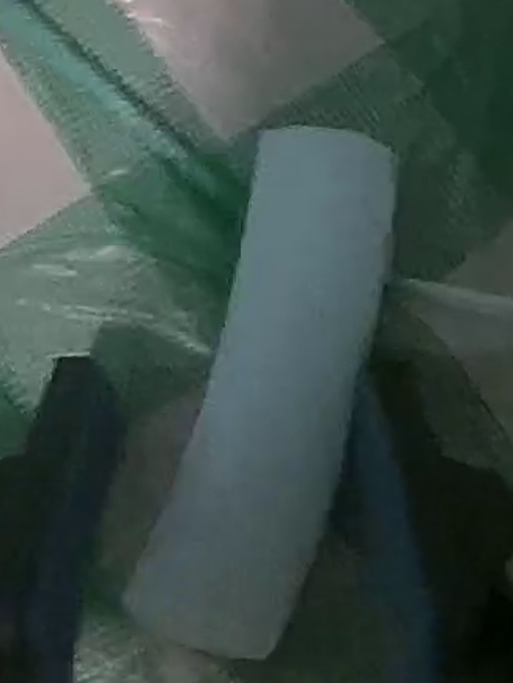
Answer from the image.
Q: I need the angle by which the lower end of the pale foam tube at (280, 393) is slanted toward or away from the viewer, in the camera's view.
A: toward the viewer by 4°
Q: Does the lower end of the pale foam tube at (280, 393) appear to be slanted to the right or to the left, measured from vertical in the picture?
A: to the left
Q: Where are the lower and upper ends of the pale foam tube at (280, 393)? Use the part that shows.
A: (204, 650) and (349, 132)
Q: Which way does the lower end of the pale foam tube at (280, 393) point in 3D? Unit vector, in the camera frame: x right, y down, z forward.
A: [-0.27, 0.96, -0.11]
